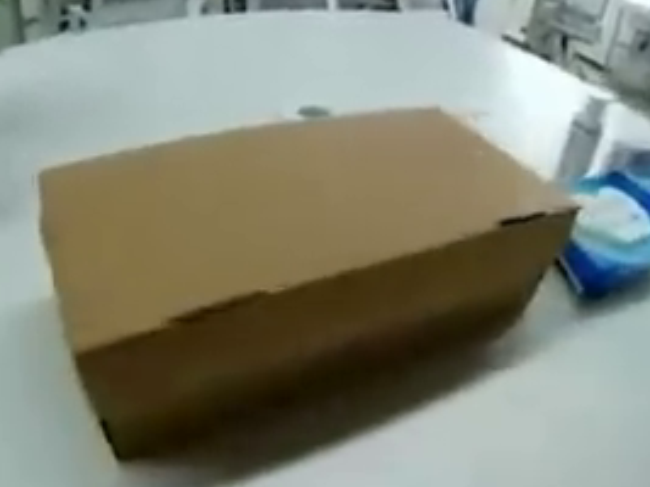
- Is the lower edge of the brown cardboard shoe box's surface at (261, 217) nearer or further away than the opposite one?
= Nearer
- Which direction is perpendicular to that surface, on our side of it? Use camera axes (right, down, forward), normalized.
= [0.10, -0.79, -0.60]
